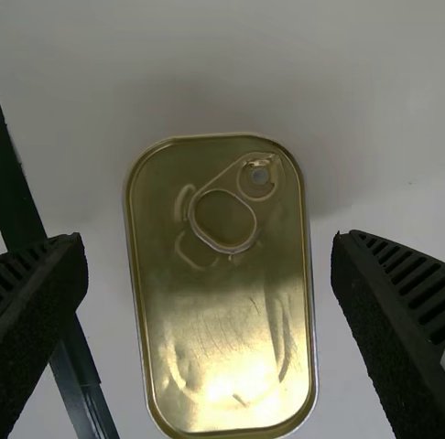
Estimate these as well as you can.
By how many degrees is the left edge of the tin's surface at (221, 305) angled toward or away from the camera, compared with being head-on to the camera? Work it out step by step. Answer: Normal (right, down, forward): [-0.06, 0.13, -0.99]
Result: 4° away
